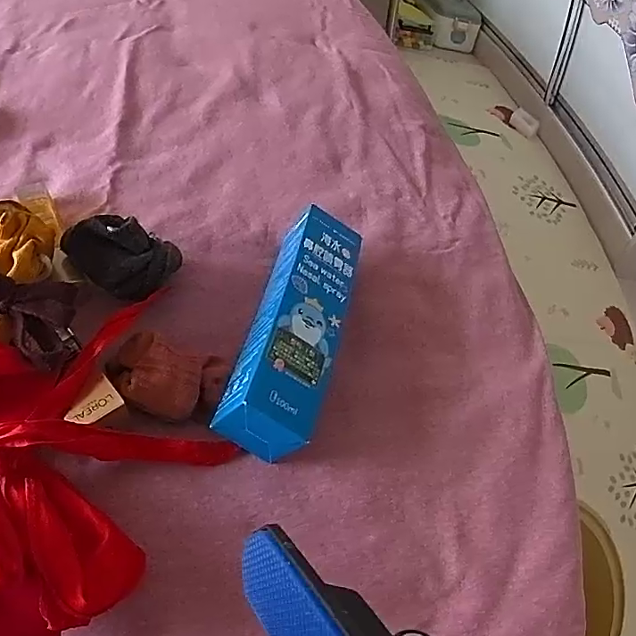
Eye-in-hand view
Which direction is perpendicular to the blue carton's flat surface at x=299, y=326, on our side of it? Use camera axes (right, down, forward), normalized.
[0.52, -0.47, -0.71]
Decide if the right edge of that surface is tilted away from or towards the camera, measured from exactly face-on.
away from the camera
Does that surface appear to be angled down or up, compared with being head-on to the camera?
up
